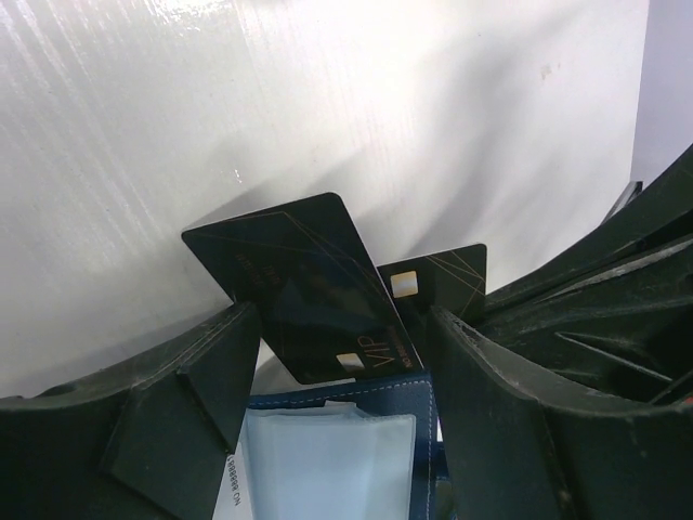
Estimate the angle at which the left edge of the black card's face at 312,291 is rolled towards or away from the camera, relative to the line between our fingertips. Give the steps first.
Normal (right, down, forward): x=-0.08, y=0.65, z=-0.76
Line between the fingertips: x=1.00, y=0.01, z=-0.01
Result: Away from the camera by 4°.

